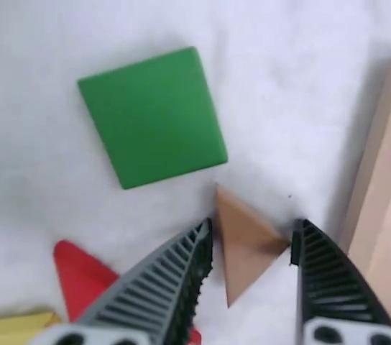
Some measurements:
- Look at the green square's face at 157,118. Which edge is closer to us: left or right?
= The right edge.
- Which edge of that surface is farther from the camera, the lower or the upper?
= The lower edge.
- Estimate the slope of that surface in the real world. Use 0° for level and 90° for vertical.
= 0 degrees.
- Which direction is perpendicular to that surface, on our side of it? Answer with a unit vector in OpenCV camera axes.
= x=-0.09, y=0.34, z=-0.94
